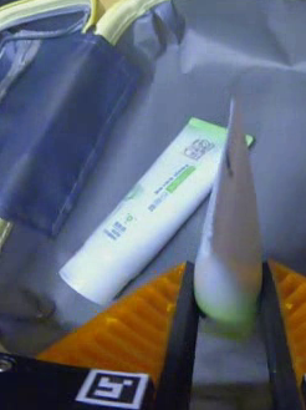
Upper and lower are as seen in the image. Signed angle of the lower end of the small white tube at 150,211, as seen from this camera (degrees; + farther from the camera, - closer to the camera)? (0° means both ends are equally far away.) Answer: 0
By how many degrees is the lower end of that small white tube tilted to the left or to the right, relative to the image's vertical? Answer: to the left by 38 deg
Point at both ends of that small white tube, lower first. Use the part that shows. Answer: 84,296 and 216,124
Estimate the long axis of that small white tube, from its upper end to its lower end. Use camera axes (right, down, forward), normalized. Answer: x=-0.56, y=0.83, z=-0.02
